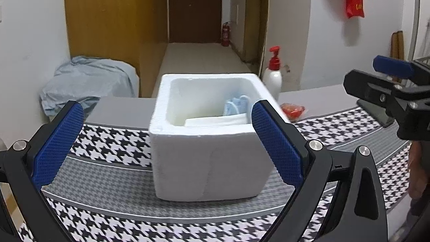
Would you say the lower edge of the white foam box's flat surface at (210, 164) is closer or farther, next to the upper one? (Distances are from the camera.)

farther

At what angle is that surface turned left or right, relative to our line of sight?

9° right

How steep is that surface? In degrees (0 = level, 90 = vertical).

89°

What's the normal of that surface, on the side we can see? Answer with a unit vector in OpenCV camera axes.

x=0.13, y=0.61, z=-0.78

